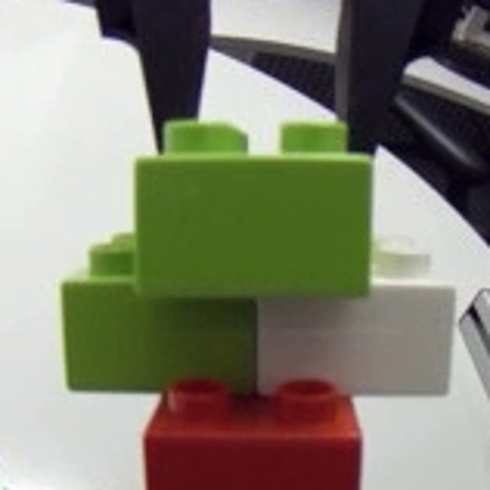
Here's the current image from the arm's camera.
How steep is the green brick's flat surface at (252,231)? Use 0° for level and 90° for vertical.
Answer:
69°
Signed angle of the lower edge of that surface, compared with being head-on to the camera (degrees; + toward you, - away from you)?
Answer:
-6
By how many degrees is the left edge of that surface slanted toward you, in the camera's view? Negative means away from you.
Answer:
-1
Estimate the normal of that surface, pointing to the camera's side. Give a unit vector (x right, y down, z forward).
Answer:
[-0.03, 0.13, -0.99]
